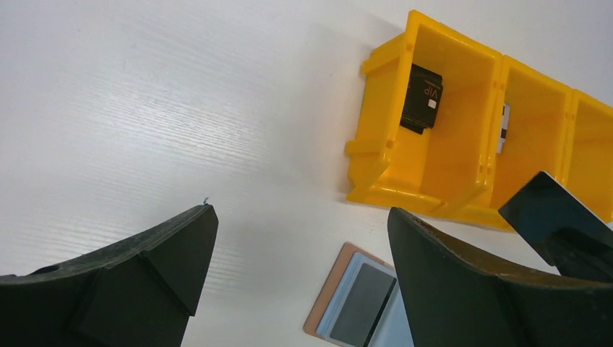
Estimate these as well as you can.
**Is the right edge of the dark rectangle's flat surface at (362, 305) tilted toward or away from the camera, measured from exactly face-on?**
away from the camera

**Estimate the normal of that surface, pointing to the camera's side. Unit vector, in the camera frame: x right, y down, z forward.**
x=0.33, y=0.00, z=-0.95

